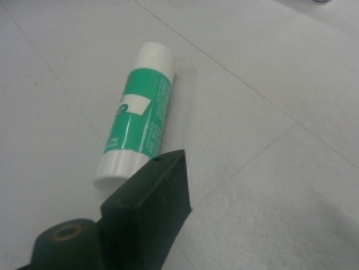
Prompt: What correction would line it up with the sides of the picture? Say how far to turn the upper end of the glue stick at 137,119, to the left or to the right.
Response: Turn it 19 degrees left

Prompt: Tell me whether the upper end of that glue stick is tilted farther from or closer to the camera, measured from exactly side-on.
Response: Farther

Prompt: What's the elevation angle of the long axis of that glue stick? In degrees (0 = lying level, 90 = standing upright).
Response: 1 degree

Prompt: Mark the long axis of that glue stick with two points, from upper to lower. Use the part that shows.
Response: 163,45 and 111,195

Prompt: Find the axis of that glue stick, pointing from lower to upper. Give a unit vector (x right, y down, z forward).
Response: (0.18, -0.80, 0.57)

